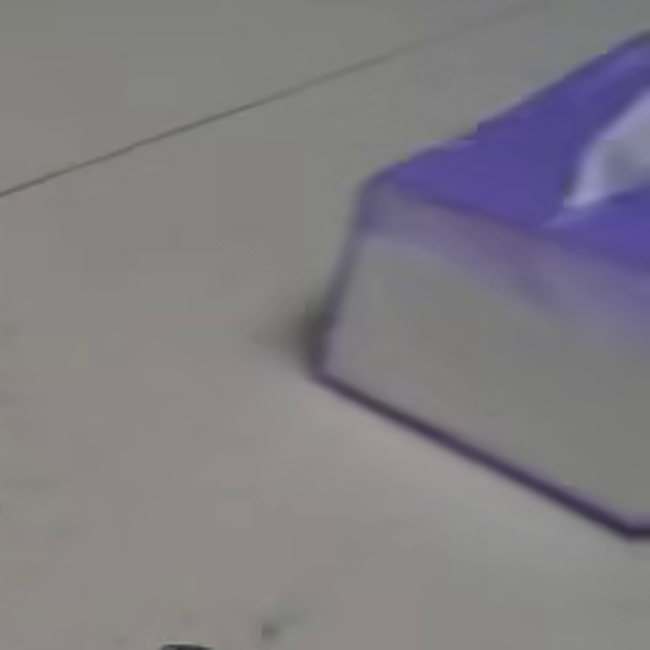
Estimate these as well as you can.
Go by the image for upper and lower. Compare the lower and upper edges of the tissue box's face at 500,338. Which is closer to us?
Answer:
Upper
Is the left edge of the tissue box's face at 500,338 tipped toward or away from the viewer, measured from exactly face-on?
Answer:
Away
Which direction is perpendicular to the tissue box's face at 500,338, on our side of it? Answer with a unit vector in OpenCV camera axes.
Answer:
[-0.61, 0.35, -0.71]
